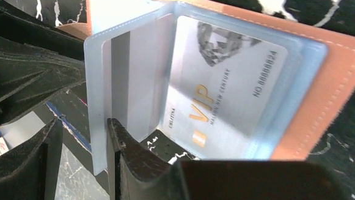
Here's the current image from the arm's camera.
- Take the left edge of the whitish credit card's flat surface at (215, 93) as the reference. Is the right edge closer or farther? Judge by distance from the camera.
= closer
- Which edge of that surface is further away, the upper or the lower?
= lower
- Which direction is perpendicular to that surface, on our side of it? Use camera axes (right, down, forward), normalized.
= (-0.58, 0.43, -0.69)
